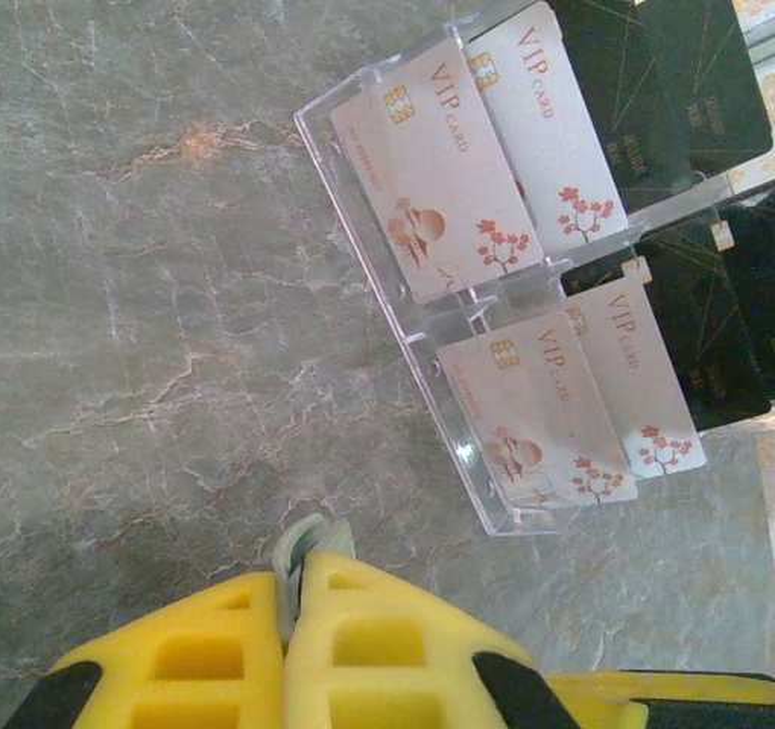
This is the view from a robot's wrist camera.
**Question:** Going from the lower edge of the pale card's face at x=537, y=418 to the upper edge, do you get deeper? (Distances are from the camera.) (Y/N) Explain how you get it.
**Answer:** Normal (right, down, forward): x=-0.34, y=0.41, z=-0.85
Result: N

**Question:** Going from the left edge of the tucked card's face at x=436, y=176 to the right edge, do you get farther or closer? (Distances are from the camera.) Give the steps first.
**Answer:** Normal (right, down, forward): x=-0.35, y=0.42, z=-0.84
Result: closer

